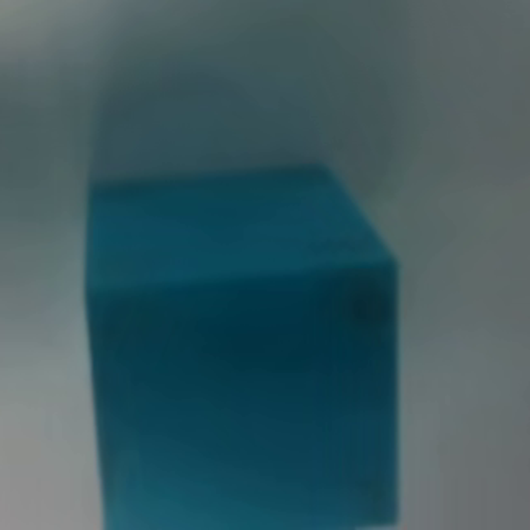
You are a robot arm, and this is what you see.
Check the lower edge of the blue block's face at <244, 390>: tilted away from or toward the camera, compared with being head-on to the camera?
away from the camera

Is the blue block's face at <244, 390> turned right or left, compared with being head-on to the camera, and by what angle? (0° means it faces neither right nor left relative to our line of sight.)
right by 10 deg

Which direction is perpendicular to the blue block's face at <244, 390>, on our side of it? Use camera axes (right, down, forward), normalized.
(0.18, 0.32, -0.93)

